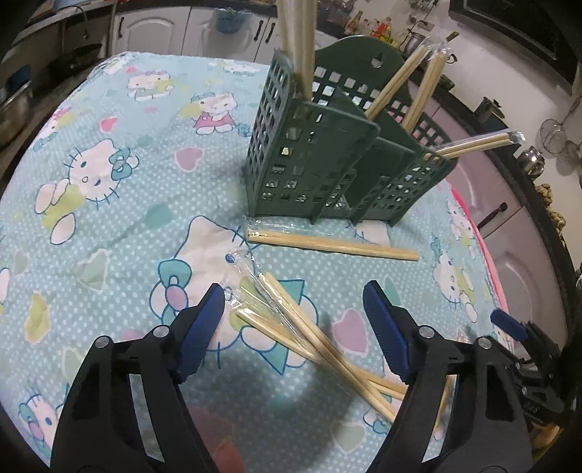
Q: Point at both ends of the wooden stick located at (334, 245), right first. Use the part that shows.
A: (419, 256) and (247, 234)
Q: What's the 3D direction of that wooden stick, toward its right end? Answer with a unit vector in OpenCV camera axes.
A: (0.94, 0.13, 0.33)
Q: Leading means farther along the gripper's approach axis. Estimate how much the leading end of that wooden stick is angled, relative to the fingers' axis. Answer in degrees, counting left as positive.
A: -74
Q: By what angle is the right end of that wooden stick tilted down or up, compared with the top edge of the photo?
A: down by 7 degrees
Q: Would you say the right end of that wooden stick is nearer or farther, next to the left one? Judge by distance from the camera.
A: farther
